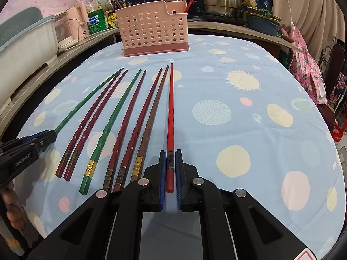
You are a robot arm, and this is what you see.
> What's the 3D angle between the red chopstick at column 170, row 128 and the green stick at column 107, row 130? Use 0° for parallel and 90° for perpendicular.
6°
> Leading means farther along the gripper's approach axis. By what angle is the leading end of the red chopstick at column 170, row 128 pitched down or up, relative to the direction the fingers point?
32° up
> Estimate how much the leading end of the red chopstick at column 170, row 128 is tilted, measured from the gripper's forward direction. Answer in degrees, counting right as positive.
1
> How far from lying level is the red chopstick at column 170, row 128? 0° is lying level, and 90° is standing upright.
1°
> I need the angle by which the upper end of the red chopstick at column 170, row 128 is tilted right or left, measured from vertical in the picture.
1° right
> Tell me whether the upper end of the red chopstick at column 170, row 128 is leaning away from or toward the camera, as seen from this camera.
Away
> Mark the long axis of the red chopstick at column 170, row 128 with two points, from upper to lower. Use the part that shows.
column 171, row 63 and column 170, row 193
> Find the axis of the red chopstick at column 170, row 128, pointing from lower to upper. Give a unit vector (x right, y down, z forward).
[0.00, -0.77, 0.64]
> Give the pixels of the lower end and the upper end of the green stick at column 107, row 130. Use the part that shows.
column 82, row 194 and column 141, row 69
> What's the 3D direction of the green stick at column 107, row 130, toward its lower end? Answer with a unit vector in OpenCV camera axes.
[-0.10, 0.78, -0.62]
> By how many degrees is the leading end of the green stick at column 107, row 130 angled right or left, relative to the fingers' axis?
8° right
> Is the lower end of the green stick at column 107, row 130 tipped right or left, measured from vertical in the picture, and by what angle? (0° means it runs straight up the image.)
25° left
